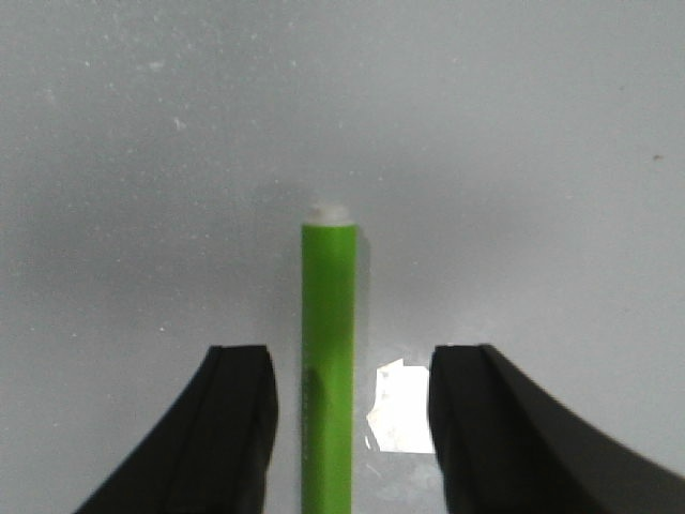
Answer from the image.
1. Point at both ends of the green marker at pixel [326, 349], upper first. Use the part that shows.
[328, 204] and [323, 513]
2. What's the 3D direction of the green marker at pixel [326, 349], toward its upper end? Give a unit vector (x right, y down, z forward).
[0.02, -0.99, -0.15]
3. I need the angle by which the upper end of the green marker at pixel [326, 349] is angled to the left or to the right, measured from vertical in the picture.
Right by 1 degree
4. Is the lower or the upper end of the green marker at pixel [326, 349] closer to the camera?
Upper
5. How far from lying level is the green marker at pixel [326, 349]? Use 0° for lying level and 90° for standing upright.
2 degrees
